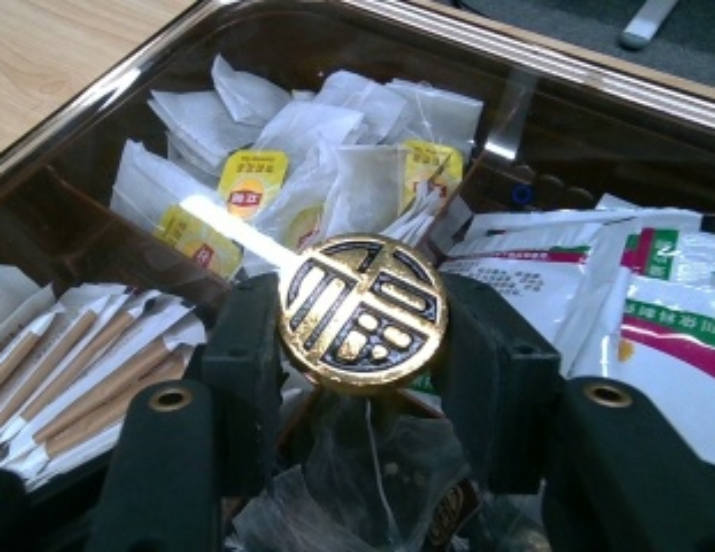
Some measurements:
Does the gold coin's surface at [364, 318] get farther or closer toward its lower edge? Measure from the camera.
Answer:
closer
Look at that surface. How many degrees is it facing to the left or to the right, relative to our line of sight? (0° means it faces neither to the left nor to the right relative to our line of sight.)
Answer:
1 degree to the right
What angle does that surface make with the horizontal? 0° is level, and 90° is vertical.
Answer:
2 degrees
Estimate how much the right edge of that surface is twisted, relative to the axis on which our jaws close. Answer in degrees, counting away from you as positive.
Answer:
-4
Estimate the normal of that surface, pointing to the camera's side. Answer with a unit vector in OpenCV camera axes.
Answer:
x=0.00, y=-0.55, z=-0.83
